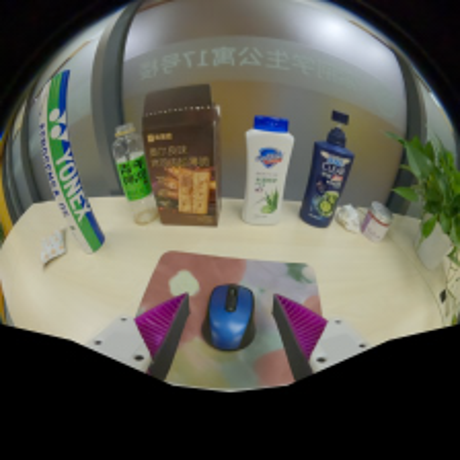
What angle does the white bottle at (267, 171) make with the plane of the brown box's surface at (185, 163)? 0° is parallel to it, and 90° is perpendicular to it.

1 degree

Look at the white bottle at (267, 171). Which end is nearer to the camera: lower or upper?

upper

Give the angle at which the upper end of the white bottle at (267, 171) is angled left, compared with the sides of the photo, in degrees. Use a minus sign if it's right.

-7

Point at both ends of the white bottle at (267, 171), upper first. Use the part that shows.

(273, 117) and (259, 224)

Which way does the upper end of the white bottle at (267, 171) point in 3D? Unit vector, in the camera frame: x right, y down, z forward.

x=0.02, y=-0.77, z=-0.64

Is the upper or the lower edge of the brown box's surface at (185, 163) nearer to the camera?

upper

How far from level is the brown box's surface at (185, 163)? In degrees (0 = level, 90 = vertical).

90 degrees

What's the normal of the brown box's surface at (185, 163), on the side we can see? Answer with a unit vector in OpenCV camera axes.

x=-0.06, y=0.66, z=-0.75

